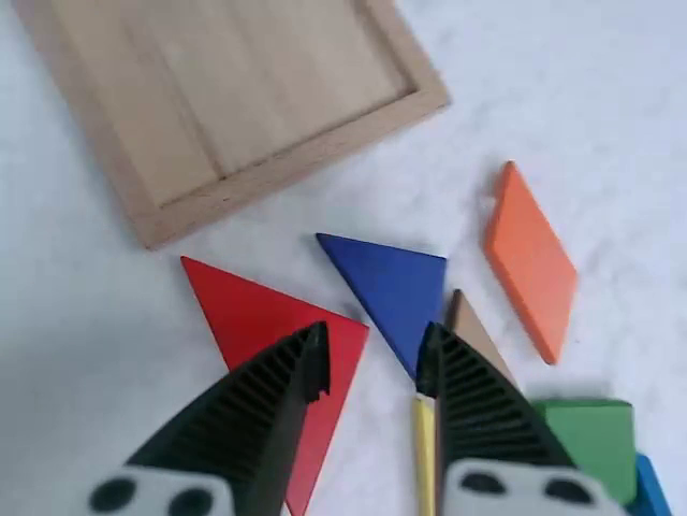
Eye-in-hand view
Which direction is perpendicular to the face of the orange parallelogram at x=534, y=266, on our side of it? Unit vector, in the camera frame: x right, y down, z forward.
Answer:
x=0.20, y=-0.13, z=-0.97
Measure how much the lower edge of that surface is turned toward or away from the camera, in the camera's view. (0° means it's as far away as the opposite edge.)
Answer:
Toward by 8 deg.
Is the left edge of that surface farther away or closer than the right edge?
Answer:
Closer.
